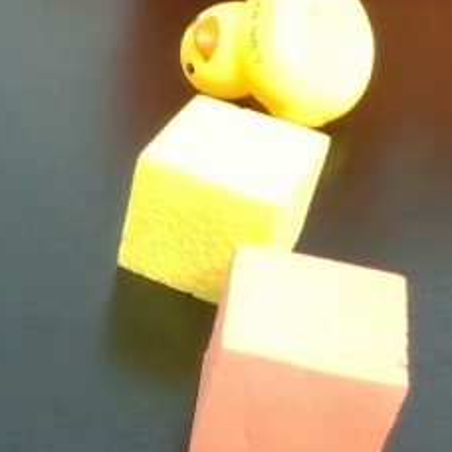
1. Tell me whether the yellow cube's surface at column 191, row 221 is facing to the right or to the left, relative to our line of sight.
To the left.
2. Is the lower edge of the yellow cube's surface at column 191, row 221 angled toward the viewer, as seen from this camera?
Nope.
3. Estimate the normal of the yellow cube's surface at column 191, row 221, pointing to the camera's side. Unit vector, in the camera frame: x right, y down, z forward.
(-0.36, 0.47, -0.80)
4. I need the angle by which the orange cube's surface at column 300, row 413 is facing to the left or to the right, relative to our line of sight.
7 degrees to the left.
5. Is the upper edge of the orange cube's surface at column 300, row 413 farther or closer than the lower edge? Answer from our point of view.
Closer.
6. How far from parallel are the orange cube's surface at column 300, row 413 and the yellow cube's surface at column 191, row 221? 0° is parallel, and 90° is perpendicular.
14 degrees.
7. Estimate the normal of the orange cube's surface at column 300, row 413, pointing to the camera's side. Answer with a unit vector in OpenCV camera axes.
(-0.13, 0.51, -0.85)
